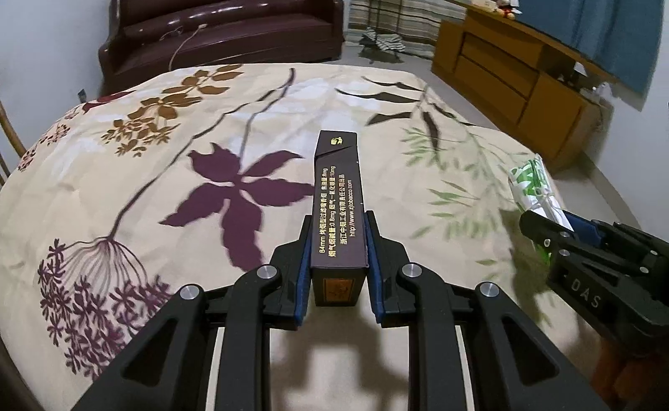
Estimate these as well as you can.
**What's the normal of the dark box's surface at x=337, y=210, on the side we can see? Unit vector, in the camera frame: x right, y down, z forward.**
x=0.02, y=-0.62, z=-0.79

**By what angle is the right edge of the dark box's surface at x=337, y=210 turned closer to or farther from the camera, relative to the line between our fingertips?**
1° farther.

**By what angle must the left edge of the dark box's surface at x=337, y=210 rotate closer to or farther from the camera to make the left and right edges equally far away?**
Turn it 2° farther from the camera.

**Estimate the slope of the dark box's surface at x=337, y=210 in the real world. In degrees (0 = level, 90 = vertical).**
2°.

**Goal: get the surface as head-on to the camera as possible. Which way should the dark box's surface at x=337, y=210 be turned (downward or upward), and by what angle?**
Turn it 37° down.

